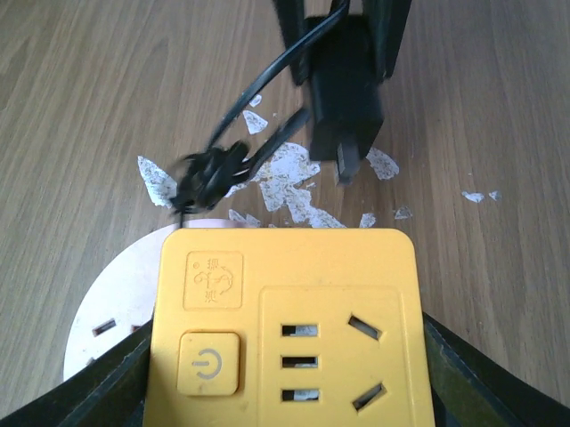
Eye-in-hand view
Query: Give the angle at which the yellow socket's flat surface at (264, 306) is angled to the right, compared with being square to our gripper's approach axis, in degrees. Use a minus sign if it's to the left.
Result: 2
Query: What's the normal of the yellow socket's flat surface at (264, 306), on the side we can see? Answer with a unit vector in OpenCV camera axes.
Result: x=0.02, y=-0.32, z=-0.95
